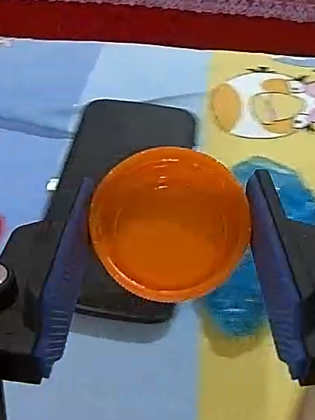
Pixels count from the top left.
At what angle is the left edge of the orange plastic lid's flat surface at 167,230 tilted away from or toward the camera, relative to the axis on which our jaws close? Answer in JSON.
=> {"direction": "away", "degrees": 2}
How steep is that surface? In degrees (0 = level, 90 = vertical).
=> 32°
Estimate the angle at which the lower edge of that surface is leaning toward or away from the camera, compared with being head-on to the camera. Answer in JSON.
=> {"direction": "toward", "degrees": 3}
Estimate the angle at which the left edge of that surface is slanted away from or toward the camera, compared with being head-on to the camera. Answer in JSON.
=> {"direction": "away", "degrees": 1}
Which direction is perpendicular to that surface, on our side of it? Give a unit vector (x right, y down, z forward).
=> x=-0.04, y=-0.10, z=-0.99
